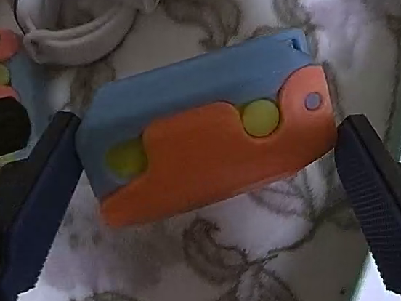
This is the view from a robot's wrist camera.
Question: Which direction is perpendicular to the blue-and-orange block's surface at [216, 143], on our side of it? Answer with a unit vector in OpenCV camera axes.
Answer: (0.05, 0.28, -0.96)

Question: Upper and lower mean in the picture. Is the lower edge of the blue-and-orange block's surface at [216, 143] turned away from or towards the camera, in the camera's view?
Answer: Away.

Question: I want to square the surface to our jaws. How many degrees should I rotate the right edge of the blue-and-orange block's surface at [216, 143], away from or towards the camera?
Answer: Turn it 3 degrees towards the camera.

